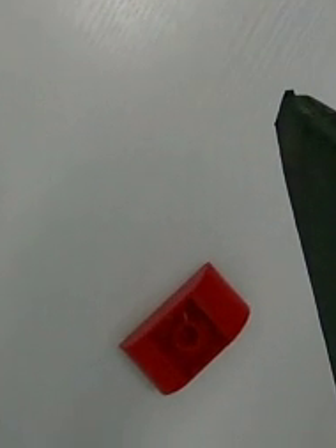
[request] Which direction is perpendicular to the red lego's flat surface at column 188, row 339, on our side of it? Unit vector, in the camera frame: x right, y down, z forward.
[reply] x=0.04, y=0.16, z=-0.99
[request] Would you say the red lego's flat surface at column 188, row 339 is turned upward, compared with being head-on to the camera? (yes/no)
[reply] no
